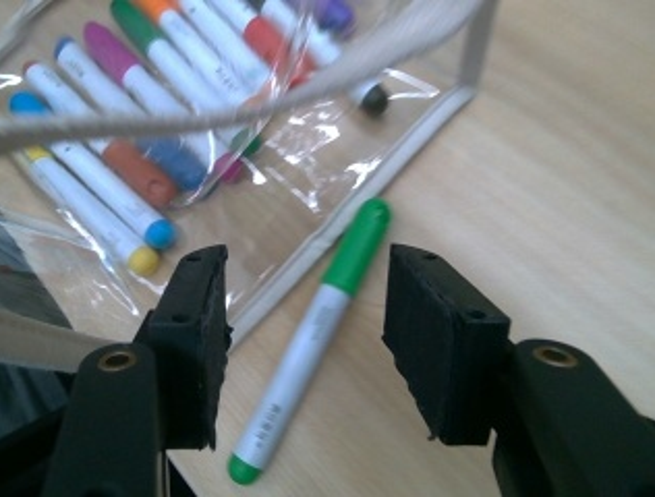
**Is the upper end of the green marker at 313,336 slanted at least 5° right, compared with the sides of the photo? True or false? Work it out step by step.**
Ends: upper 382,200; lower 237,482
Result: true

